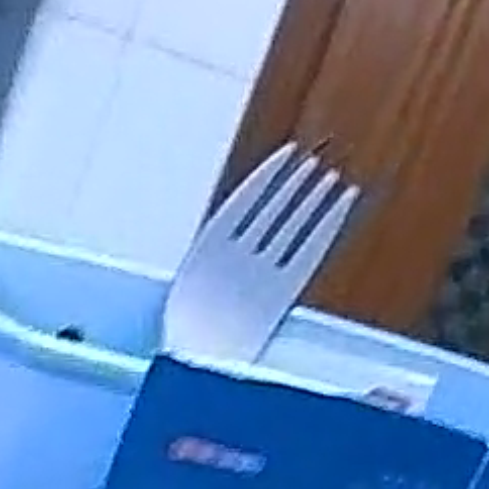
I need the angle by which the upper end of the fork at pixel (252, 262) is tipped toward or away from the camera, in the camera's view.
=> 0 degrees
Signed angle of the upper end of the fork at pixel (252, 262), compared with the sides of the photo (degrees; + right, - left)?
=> 33
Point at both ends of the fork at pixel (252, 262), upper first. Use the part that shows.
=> (320, 158) and (184, 366)
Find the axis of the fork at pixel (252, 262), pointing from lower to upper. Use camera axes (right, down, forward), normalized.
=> x=0.54, y=-0.84, z=0.02
